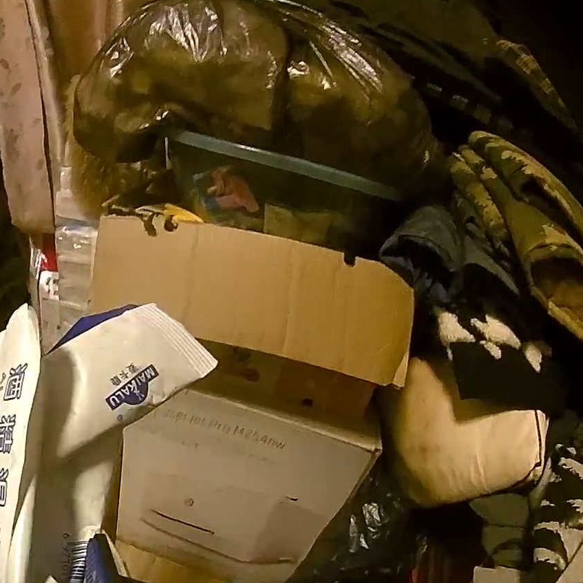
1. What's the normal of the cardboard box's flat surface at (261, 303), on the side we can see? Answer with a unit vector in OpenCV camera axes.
[0.11, -0.13, -0.98]
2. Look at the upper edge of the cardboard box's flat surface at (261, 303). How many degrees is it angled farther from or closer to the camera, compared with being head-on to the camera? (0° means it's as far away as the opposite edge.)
6° farther
